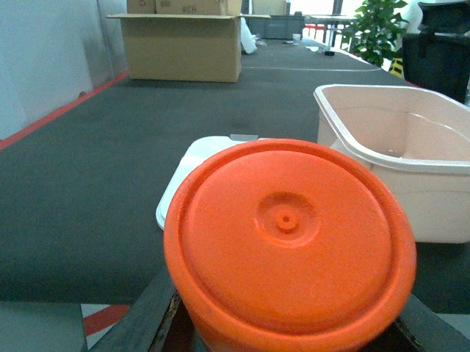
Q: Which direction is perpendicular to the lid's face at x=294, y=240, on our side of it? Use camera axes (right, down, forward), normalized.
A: [-0.01, -0.30, -0.95]
